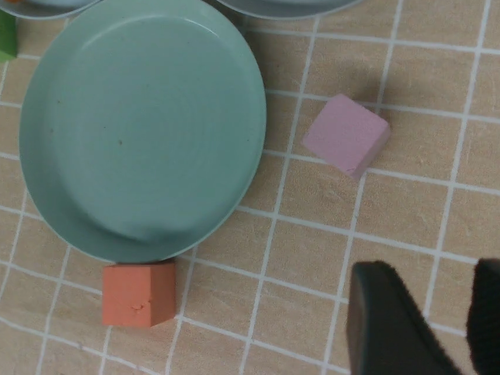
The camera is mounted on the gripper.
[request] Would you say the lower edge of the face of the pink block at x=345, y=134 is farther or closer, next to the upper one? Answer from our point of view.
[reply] closer
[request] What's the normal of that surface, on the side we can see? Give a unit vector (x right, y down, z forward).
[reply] x=-0.30, y=-0.09, z=-0.95
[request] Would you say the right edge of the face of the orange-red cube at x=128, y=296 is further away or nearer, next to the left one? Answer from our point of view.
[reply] nearer
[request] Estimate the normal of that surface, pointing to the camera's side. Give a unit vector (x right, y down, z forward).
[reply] x=-0.26, y=-0.06, z=-0.96
